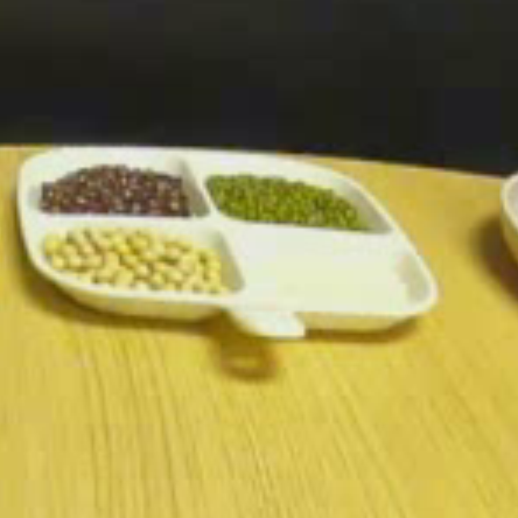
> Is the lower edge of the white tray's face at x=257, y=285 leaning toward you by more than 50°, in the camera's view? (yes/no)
Yes.
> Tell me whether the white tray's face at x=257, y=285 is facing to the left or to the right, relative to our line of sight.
To the right.
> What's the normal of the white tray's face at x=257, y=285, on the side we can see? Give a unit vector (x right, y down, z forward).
(0.11, -0.90, -0.43)
